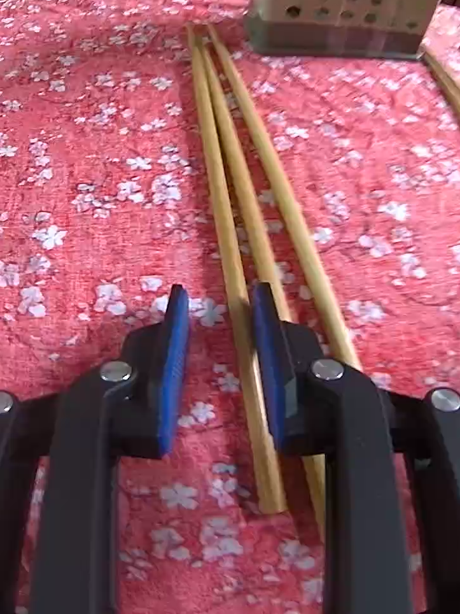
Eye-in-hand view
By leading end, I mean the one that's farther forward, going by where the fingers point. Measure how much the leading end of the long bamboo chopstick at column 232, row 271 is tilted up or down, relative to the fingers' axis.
up by 38°
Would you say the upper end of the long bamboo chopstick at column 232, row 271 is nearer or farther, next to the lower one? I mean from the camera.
farther
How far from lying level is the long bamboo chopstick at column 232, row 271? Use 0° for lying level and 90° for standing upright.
0°
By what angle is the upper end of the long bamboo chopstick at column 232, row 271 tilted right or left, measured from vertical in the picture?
left by 9°
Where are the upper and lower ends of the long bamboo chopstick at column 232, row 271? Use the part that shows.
column 191, row 25 and column 272, row 513
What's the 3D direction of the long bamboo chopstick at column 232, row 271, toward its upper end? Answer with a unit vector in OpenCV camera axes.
(-0.14, -0.92, 0.36)
